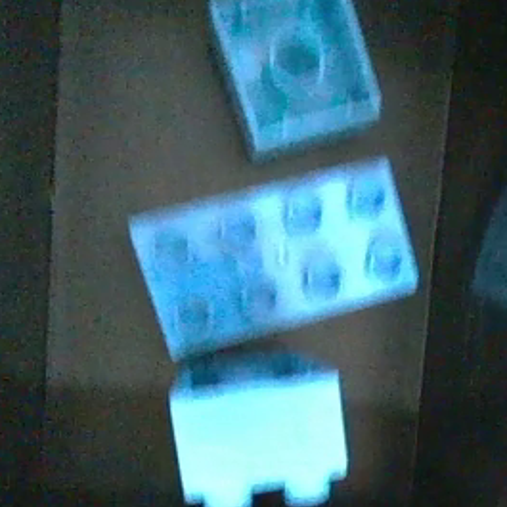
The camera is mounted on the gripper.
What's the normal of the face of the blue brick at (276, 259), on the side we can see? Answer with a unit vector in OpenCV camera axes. [0.10, -0.02, -0.99]
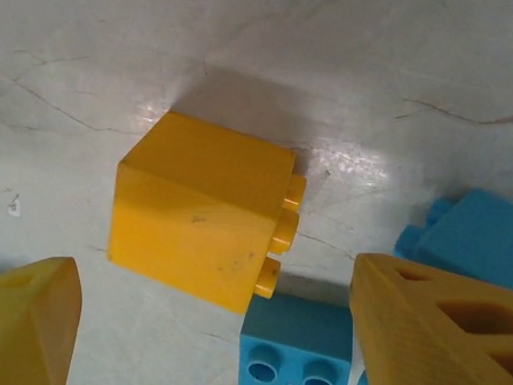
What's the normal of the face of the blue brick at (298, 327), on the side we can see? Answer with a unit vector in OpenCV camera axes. [0.03, -0.80, -0.59]
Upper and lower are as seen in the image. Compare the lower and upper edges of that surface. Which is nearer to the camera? lower
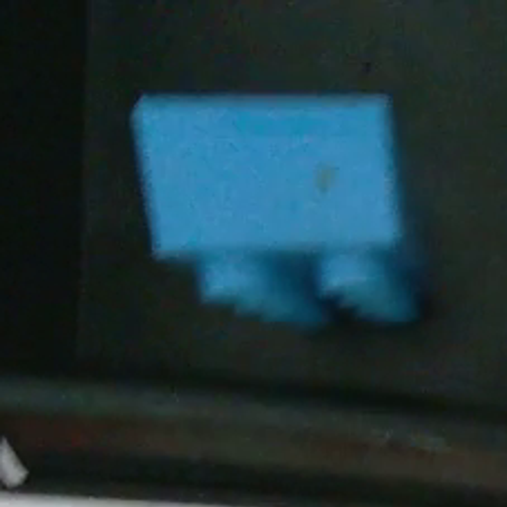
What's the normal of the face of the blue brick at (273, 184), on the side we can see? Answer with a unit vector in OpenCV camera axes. [-0.23, -0.16, -0.96]
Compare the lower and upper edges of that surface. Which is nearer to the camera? lower
